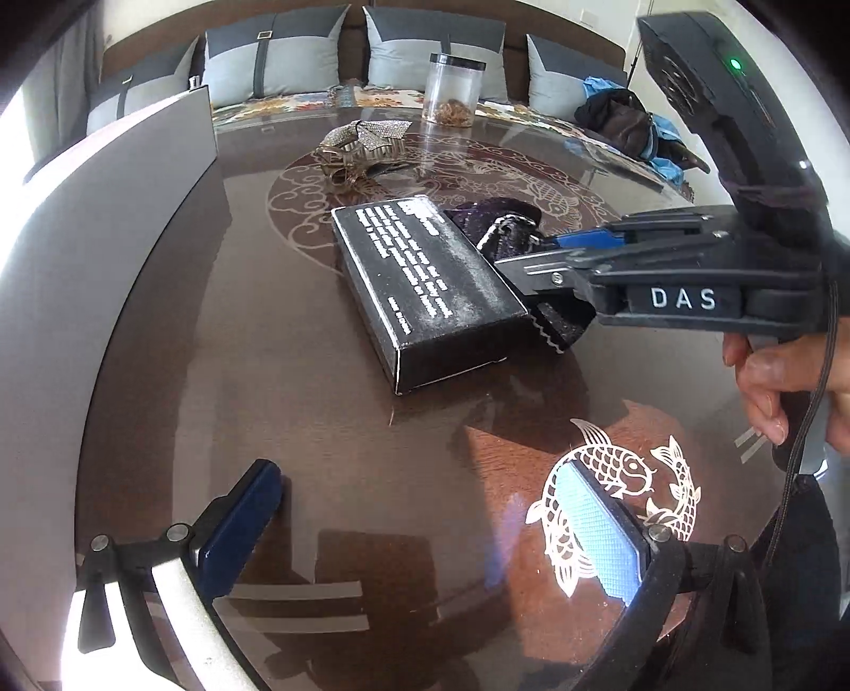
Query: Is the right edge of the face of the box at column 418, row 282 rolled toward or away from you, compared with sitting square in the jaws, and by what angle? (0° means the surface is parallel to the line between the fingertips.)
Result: 4 degrees away from me.
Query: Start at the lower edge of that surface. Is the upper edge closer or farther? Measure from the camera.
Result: Farther.
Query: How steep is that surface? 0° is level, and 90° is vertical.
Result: 2 degrees.
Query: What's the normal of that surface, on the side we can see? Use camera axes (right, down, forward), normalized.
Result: x=0.10, y=-0.58, z=-0.81
